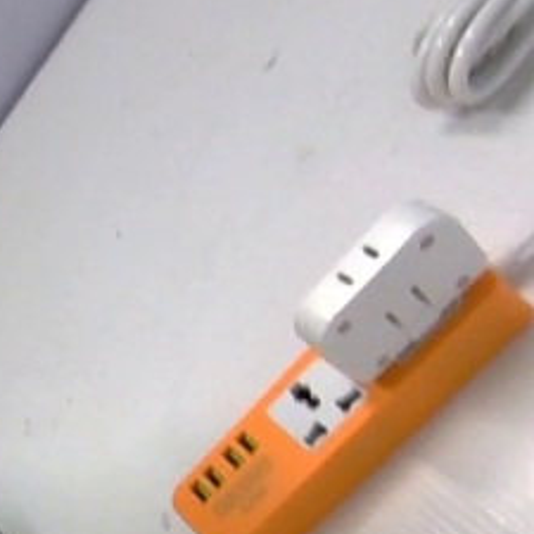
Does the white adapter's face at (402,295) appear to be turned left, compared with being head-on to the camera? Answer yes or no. No
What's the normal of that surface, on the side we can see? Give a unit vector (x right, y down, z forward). (0.61, 0.46, -0.65)
